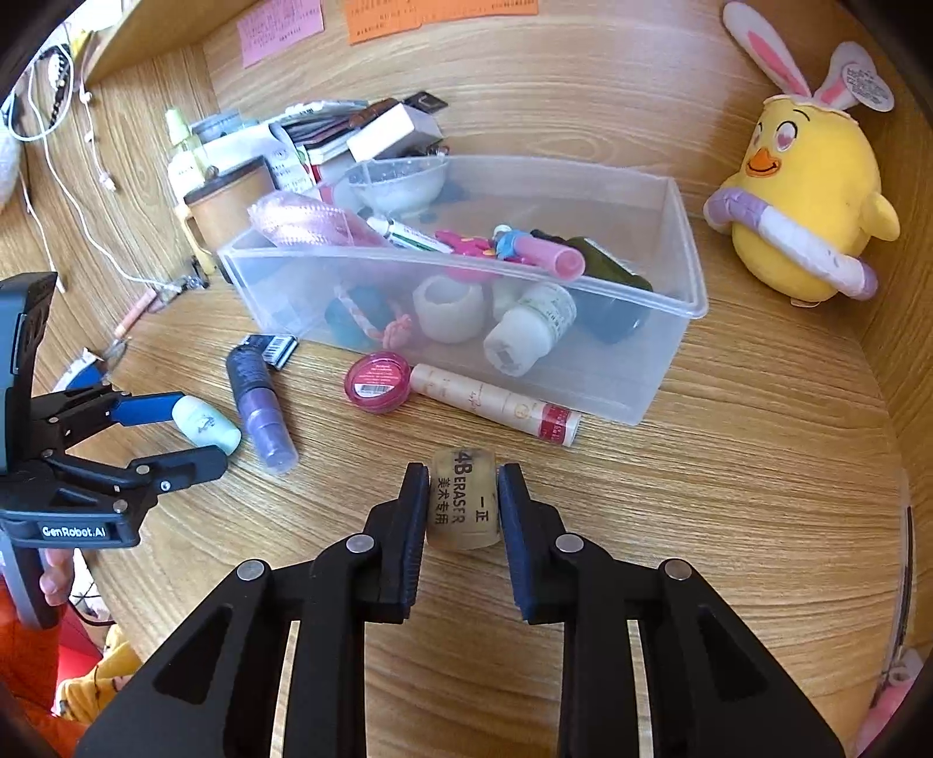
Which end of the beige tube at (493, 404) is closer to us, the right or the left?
the right end
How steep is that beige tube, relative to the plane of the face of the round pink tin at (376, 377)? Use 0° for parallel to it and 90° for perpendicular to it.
1°
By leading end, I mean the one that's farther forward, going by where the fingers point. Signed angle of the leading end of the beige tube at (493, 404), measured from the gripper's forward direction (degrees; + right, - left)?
-61
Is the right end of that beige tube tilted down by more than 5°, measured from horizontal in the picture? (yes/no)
yes
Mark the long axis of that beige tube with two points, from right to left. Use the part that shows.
(576, 434) and (410, 374)
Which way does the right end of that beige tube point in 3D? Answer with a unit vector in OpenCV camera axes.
x=0.87, y=0.30, z=-0.40
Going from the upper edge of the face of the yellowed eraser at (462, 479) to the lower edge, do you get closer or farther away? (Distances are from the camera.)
closer
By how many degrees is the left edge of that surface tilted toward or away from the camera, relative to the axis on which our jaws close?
toward the camera by 6°
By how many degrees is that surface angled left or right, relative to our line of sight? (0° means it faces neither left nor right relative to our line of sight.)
right by 8°
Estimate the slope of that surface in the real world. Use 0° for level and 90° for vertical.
15°
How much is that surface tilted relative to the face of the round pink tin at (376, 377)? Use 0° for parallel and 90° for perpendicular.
19°
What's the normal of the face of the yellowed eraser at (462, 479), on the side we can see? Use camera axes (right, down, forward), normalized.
x=0.12, y=-0.73, z=-0.67
